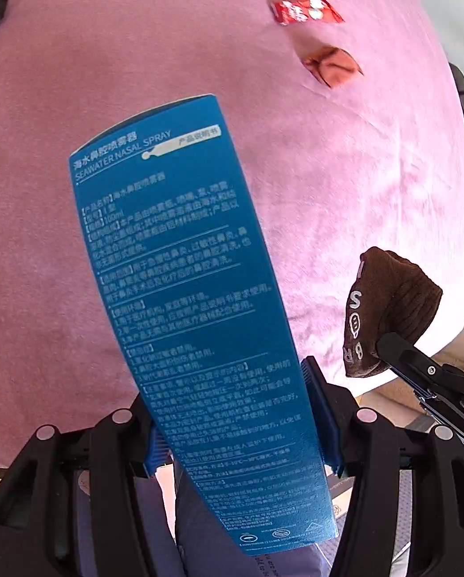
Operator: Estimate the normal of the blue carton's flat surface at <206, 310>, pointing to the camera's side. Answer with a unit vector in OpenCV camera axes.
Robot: x=0.00, y=0.14, z=-0.99
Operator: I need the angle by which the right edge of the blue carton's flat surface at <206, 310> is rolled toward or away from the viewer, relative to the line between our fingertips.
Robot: 2° away from the viewer
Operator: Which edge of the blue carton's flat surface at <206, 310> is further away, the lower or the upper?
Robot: the lower edge
